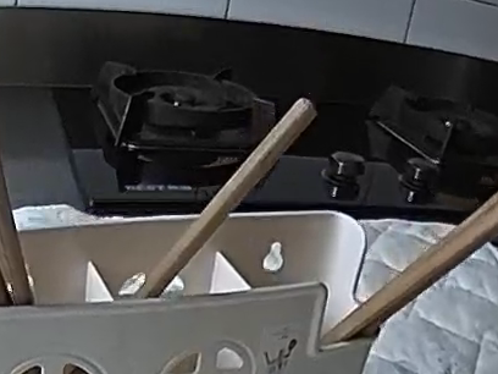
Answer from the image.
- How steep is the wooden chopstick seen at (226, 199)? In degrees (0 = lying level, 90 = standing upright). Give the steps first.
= Ends: upper (312, 103); lower (143, 298)
Axis, lower to upper (right, down, forward): (0.63, -0.72, -0.31)
Up: (0.17, -0.92, -0.36)
Result: 61°
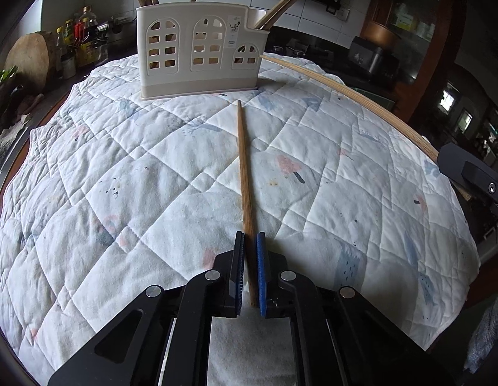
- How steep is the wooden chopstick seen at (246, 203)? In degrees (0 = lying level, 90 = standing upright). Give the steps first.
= Ends: lower (255, 307); upper (239, 100)
Axis, upper to lower (right, down, forward): (0.07, 0.80, -0.60)
Up: (0.15, -0.60, -0.78)
Result: 0°
